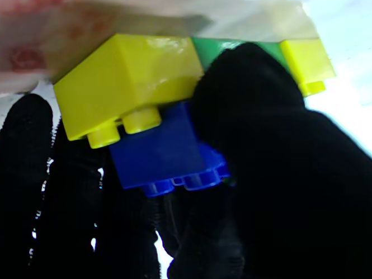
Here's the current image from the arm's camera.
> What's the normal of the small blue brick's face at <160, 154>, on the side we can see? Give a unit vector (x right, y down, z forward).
x=-0.37, y=0.24, z=-0.90
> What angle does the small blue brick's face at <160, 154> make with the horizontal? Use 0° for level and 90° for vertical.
81 degrees
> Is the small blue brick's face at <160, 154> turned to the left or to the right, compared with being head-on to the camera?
to the left
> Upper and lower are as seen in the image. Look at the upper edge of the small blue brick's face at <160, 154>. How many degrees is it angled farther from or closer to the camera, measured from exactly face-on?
closer to the camera by 18 degrees
